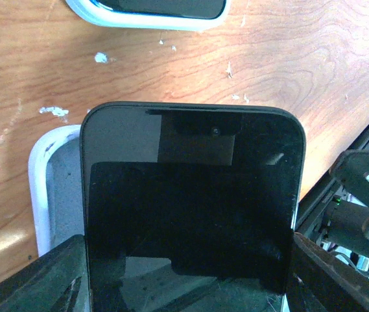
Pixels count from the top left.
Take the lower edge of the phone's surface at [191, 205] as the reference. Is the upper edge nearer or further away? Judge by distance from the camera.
nearer
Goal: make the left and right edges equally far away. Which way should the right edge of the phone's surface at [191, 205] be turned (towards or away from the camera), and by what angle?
turn it towards the camera by 1 deg
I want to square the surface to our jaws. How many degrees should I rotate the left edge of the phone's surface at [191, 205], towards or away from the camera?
0 deg
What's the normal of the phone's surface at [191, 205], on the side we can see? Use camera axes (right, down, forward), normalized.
(0.00, 0.17, -0.99)
